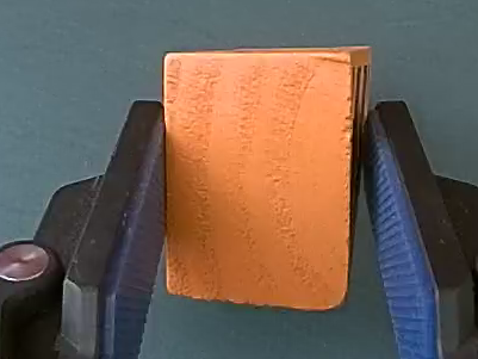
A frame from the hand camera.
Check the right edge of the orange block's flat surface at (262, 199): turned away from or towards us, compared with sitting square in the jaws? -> towards us
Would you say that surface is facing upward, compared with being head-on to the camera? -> no
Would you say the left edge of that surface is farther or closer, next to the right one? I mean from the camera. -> farther
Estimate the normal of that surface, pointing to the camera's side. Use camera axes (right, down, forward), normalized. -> [-0.29, 0.29, -0.91]
